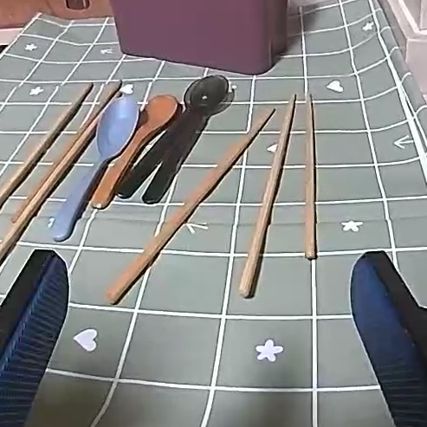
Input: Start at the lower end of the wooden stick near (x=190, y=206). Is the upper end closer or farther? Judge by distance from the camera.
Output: Farther
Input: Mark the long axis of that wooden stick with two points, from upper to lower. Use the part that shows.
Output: (x=271, y=108) and (x=107, y=302)
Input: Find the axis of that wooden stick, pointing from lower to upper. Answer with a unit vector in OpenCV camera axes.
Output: (0.47, -0.60, 0.65)
